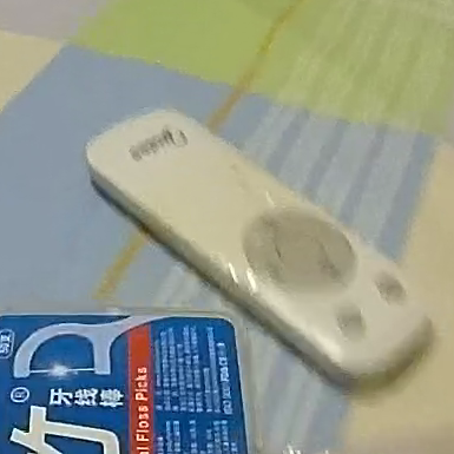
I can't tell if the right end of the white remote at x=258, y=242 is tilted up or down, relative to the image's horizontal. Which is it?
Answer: down
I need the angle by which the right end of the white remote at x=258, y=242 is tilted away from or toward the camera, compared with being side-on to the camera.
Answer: toward by 26°
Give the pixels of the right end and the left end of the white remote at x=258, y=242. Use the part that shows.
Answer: x=410, y=363 and x=103, y=124
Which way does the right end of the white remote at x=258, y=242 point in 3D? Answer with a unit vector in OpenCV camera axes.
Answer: [0.70, 0.54, -0.46]
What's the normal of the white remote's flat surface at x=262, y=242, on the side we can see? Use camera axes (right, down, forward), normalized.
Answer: [0.08, -0.70, -0.71]
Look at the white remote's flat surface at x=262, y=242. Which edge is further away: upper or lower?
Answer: upper
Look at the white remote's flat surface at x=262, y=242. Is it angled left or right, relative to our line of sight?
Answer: right
